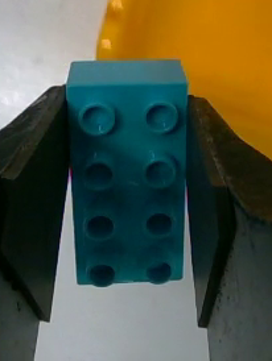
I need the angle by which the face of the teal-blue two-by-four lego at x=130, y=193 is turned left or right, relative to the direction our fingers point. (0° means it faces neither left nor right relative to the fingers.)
right by 4°
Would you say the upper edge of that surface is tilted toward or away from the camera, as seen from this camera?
toward
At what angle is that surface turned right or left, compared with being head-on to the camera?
right by 1°
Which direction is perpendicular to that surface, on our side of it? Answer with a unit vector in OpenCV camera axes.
x=0.03, y=0.47, z=-0.88
